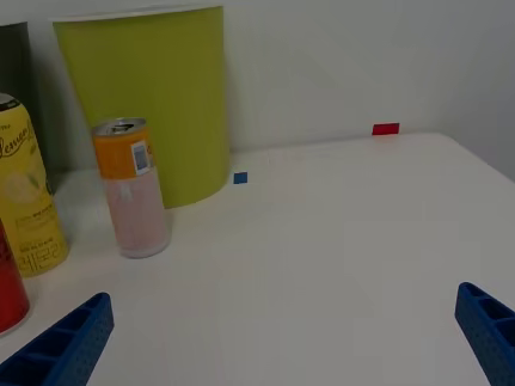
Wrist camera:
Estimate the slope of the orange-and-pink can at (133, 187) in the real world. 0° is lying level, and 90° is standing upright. 87°
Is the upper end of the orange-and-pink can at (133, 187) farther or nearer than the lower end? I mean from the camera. nearer
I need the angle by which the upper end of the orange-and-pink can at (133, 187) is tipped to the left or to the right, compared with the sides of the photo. to the left by 15°
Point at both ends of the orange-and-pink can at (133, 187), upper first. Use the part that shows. (114, 118) and (151, 256)
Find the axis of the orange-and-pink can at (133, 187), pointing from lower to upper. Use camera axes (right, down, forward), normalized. x=-0.13, y=-0.88, z=-0.45
